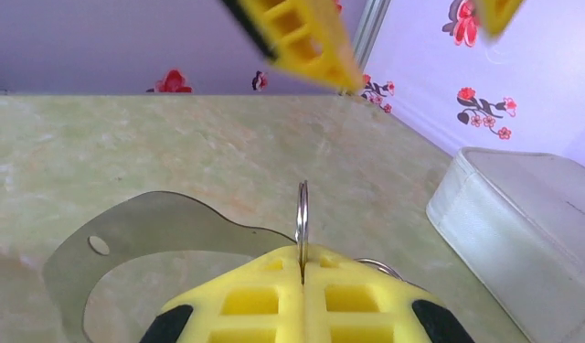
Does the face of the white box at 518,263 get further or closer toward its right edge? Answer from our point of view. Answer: Closer.
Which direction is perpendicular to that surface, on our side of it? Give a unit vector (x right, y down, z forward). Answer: x=-0.92, y=-0.05, z=-0.40
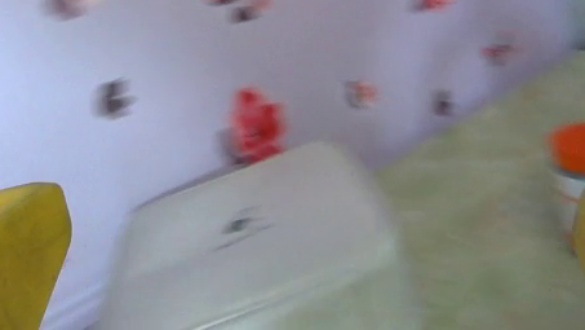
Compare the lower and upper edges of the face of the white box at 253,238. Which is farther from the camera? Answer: Upper.
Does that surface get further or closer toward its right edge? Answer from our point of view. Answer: Closer.
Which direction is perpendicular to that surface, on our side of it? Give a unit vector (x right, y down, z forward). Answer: x=-0.29, y=-0.84, z=-0.46
